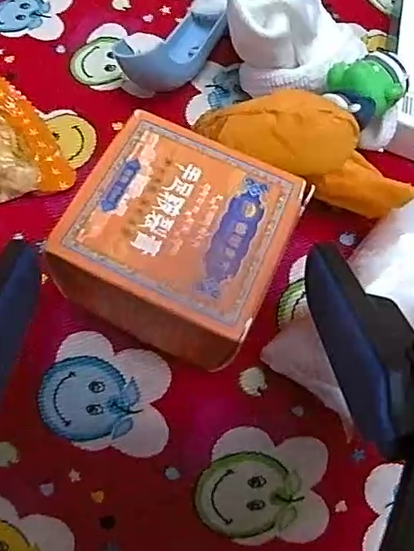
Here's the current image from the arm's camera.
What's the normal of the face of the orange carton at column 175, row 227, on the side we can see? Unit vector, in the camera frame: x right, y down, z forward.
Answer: (0.13, -0.32, -0.94)
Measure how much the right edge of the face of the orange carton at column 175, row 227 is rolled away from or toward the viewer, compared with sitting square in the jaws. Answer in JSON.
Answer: {"direction": "away", "degrees": 4}
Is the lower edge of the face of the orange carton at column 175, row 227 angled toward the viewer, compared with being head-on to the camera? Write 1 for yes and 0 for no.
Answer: 1
